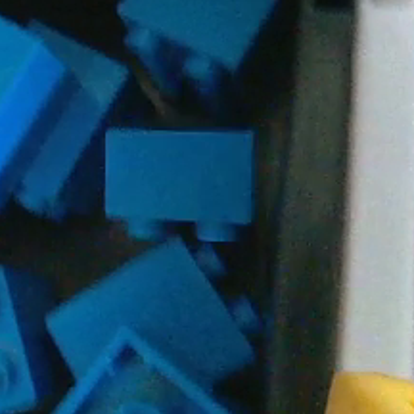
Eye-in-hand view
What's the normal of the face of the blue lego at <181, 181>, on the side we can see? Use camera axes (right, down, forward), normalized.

x=-0.08, y=-0.13, z=-0.99

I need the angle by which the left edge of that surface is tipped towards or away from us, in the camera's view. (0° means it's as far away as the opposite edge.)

6° away from us

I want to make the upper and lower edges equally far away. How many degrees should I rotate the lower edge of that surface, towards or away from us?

turn it 9° away from us

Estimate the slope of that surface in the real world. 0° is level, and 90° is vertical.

3°

